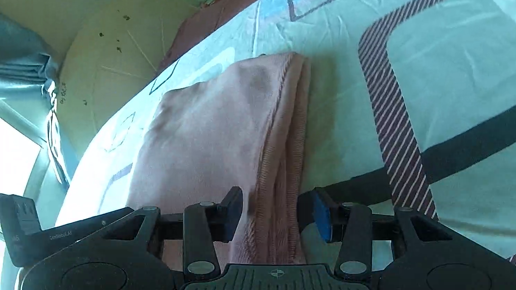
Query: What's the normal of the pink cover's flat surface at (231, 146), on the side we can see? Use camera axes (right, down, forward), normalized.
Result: x=-0.59, y=-0.46, z=-0.66
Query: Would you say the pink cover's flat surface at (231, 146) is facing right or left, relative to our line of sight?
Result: Left.
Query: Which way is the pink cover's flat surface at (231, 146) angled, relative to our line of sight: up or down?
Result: Up.
